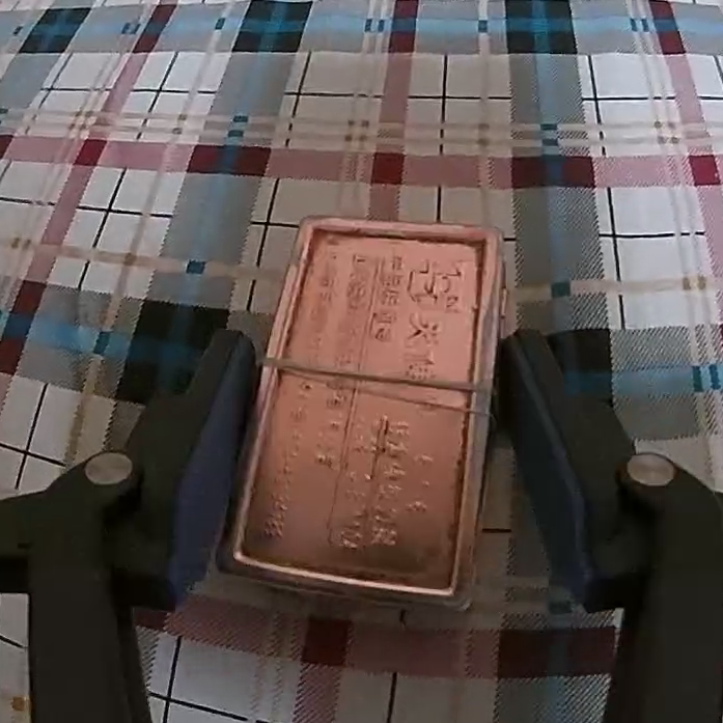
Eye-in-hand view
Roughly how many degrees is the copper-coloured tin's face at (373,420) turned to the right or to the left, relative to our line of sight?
4 degrees left.
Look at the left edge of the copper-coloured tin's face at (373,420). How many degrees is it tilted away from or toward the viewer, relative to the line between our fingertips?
4 degrees away.
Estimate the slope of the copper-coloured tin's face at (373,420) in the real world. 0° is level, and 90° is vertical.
1 degree.
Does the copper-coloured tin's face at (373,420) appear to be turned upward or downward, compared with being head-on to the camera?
Up.
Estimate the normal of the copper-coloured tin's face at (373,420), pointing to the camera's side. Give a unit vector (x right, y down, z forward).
[-0.08, -0.36, -0.93]
